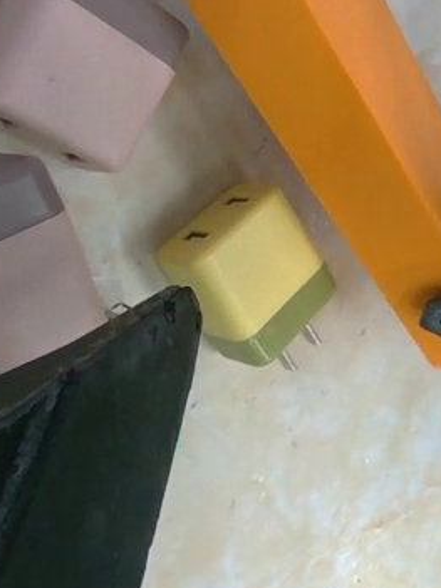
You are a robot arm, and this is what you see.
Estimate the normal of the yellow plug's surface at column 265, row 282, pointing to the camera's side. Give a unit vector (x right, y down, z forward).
x=0.54, y=0.11, z=-0.83
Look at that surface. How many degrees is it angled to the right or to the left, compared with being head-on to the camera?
36° right
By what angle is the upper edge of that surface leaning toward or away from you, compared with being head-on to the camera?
7° toward
